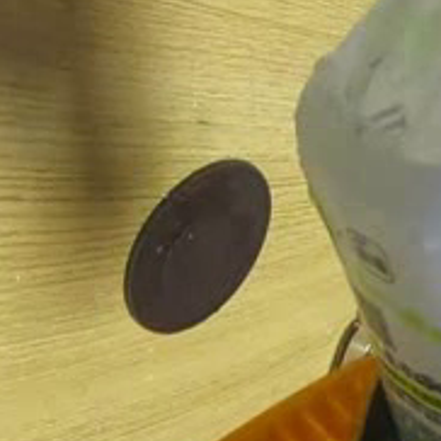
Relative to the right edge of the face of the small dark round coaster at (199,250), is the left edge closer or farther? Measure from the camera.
Closer.
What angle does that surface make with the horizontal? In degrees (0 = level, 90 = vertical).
1 degree.
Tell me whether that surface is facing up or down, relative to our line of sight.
Down.
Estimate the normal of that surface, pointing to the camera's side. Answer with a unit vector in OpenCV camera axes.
(0.78, 0.44, -0.44)
